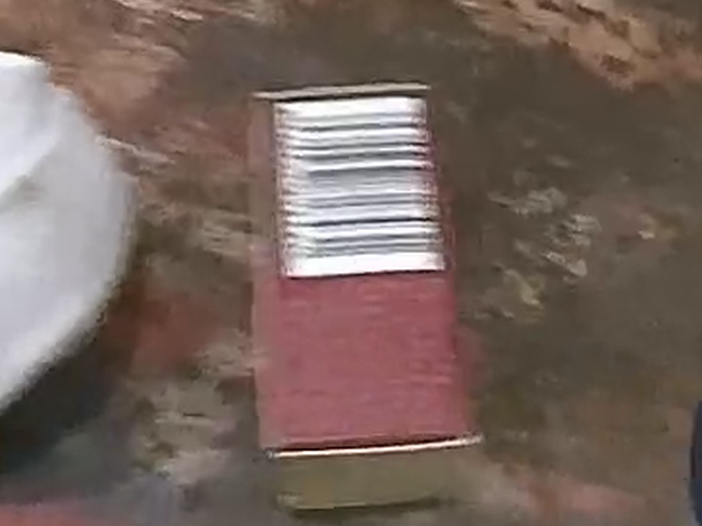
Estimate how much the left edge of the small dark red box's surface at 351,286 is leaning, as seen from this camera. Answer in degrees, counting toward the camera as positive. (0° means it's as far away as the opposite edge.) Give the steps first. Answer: Normal (right, down, forward): [0.00, -0.46, -0.89]
Result: 0
